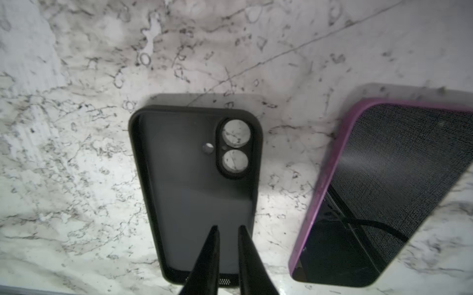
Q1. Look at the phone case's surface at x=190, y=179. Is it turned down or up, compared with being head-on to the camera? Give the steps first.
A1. Normal (right, down, forward): (0.03, 0.43, -0.90)
Result: Down.

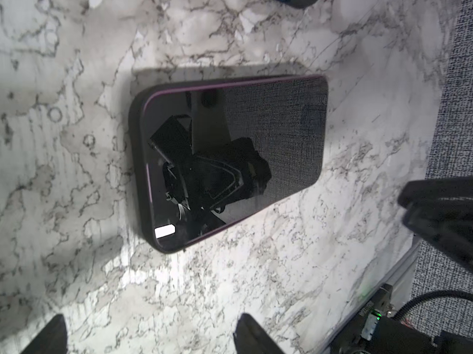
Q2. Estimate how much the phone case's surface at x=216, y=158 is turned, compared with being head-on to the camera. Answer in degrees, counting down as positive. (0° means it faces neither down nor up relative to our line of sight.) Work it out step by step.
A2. Normal (right, down, forward): (0.77, 0.15, -0.62)
Result: 8

